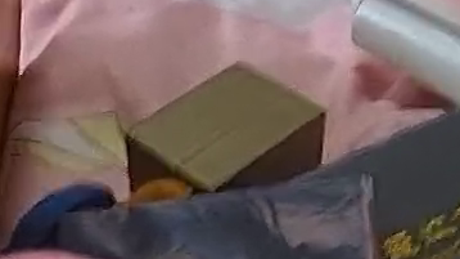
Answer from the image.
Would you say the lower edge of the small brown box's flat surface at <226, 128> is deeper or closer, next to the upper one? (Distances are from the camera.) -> closer
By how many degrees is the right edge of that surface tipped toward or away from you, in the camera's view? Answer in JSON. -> {"direction": "toward", "degrees": 1}
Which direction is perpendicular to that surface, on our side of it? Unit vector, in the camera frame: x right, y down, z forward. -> x=0.00, y=-0.76, z=-0.65
